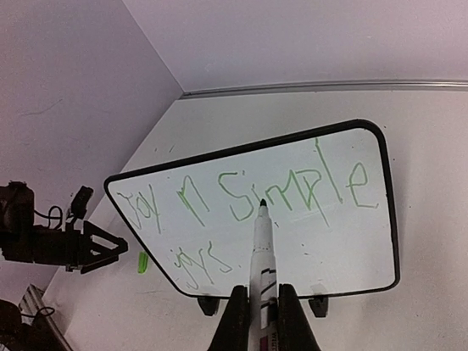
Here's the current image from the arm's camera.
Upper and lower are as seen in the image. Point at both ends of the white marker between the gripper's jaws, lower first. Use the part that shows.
(263, 350) and (265, 199)

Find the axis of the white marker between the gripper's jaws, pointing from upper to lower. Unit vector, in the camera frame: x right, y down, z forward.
x=-0.10, y=0.52, z=-0.85

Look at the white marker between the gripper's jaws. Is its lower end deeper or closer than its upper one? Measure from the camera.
Closer.

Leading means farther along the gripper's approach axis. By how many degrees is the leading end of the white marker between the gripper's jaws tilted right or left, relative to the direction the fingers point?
Right by 1°.

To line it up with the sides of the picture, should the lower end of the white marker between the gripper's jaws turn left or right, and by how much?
Turn it right by 1°.

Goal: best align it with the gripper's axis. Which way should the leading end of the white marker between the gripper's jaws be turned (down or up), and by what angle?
0°.

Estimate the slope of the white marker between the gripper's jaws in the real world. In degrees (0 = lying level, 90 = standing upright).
17°.

